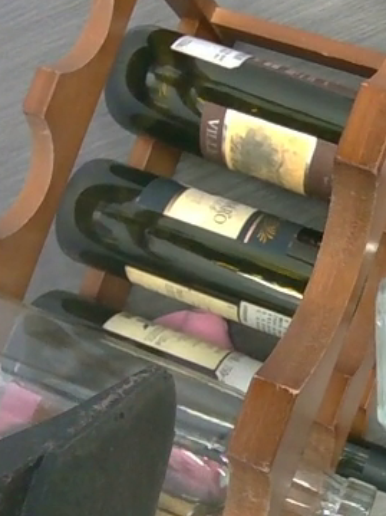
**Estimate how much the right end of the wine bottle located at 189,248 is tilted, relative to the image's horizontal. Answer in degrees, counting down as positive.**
22

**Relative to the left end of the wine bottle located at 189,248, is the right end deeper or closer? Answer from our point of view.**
closer

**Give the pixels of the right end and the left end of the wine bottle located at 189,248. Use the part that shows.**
303,294 and 63,197

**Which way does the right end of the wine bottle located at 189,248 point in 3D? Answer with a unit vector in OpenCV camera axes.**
[0.87, 0.36, -0.35]

